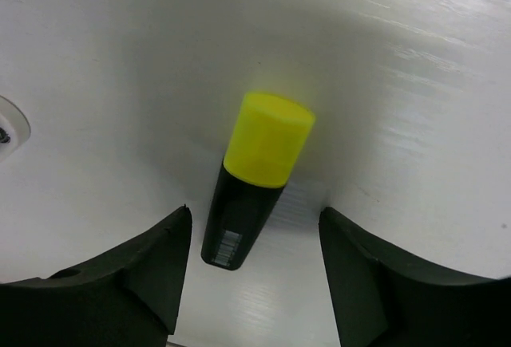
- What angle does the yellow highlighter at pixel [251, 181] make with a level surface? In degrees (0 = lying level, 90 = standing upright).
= 0 degrees.
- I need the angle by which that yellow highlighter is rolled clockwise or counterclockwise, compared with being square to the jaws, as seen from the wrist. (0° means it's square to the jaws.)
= CW by 16 degrees.
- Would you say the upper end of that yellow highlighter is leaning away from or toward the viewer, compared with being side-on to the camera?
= Toward.
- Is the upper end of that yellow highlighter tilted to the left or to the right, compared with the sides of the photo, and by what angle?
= Right by 20 degrees.
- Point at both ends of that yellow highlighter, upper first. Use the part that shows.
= [281, 97] and [220, 268]
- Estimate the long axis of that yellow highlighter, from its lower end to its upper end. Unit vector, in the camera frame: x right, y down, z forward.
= [0.26, -0.71, -0.65]
